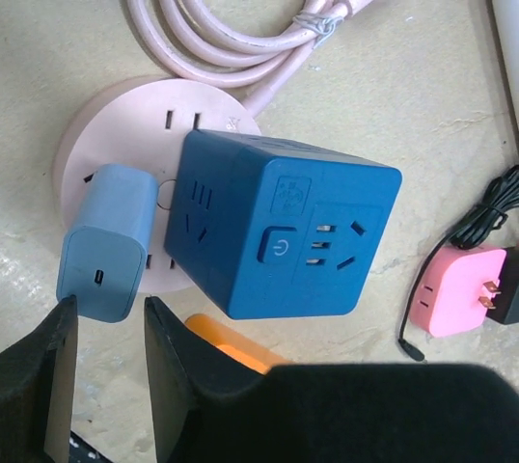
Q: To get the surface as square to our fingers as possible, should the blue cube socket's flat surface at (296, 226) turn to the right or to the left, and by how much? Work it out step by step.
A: Normal (right, down, forward): [0.52, 0.35, -0.78]
Fingers: [-0.22, -0.72, 0.66]
Result: turn it 15 degrees left
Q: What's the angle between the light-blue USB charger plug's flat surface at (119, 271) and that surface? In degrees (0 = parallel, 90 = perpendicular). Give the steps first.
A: Normal (right, down, forward): [0.16, 0.46, -0.88]
Other normal: [0.52, 0.35, -0.78]
Result: 22 degrees
